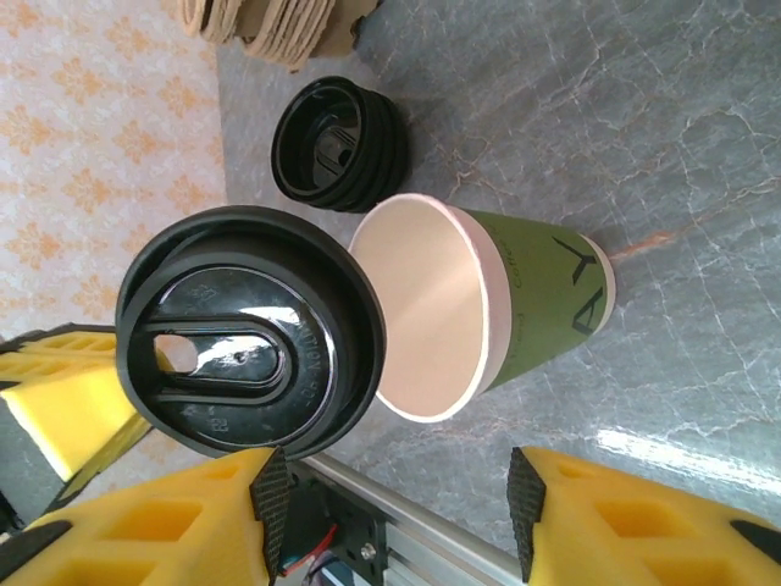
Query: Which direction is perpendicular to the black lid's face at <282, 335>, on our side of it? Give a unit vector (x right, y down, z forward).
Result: (-0.17, 0.29, -0.94)
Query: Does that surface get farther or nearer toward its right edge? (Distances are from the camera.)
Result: Nearer
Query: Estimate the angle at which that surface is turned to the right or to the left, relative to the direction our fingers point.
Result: To the left by 9°
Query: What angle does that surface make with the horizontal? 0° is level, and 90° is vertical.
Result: 43°
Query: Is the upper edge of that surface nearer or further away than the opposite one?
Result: Nearer
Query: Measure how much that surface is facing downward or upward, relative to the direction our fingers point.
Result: Upward by 9°
